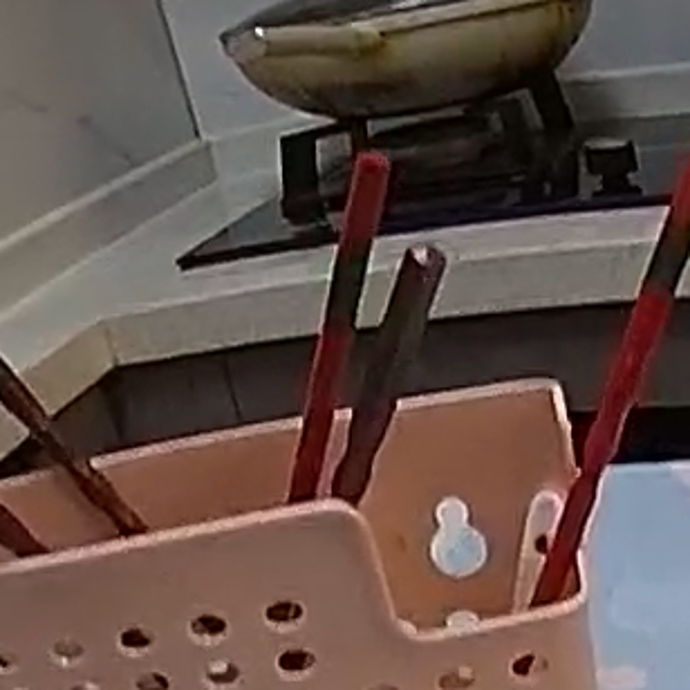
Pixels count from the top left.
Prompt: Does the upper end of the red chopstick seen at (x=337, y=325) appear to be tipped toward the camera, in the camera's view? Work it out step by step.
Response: Ends: upper (x=376, y=150); lower (x=299, y=503)
Axis, lower to upper (right, down, forward): x=0.20, y=-0.94, z=-0.27
Result: Yep.

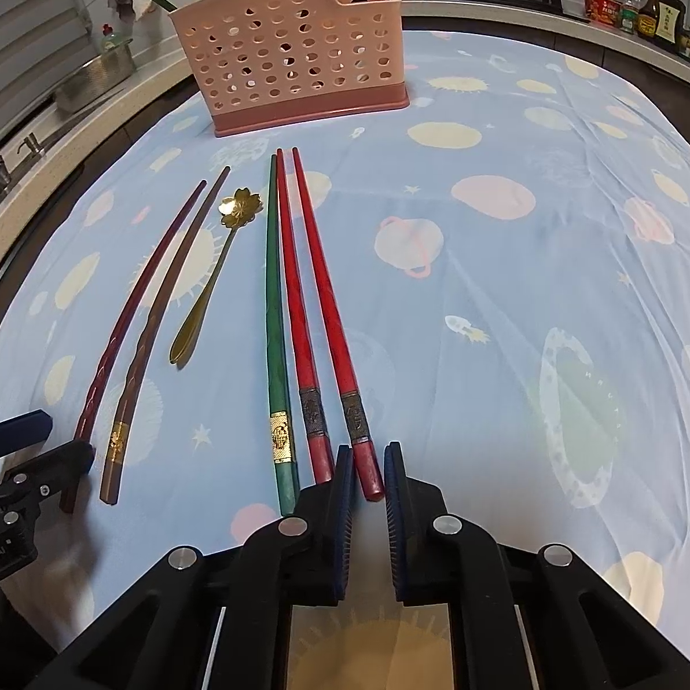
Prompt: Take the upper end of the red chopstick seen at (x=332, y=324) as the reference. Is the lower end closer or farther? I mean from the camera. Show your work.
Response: Ends: lower (x=376, y=500); upper (x=294, y=147)
Axis, upper to lower (right, down, forward): x=0.21, y=0.83, z=-0.52
Result: Closer.

